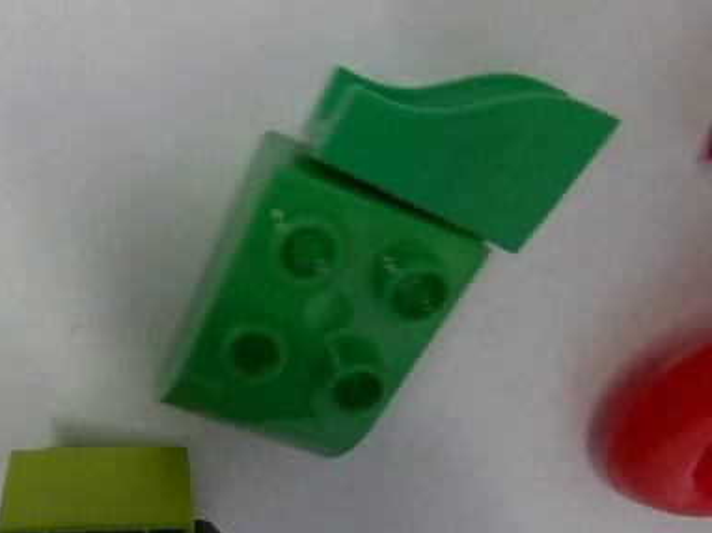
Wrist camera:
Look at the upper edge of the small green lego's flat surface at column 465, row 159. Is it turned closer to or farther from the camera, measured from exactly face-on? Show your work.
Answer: Normal (right, down, forward): [0.20, 0.31, -0.93]
Result: closer
